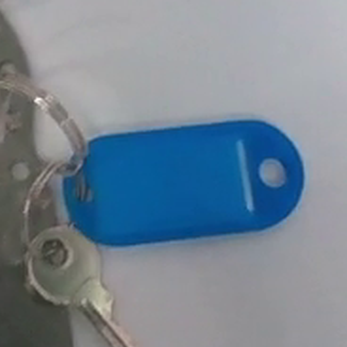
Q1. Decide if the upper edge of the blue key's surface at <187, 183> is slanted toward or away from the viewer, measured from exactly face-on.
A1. away

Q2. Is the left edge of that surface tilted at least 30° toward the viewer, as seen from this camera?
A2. no

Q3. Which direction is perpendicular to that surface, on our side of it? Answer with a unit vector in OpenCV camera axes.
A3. x=0.29, y=-0.24, z=-0.93

